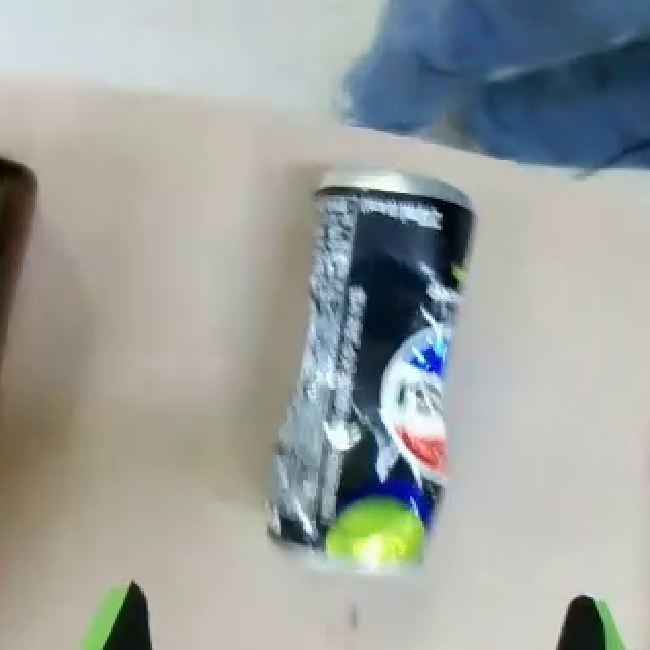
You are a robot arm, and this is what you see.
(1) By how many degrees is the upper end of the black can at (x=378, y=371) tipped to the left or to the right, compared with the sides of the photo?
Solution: 7 degrees right
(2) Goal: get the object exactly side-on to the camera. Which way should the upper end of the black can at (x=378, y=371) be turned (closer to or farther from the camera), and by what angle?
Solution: turn it 3 degrees farther from the camera
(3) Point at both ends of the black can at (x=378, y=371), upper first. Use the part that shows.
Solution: (x=400, y=173) and (x=352, y=569)
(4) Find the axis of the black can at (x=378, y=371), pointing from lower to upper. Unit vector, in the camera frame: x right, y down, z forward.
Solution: (0.11, -0.99, 0.00)
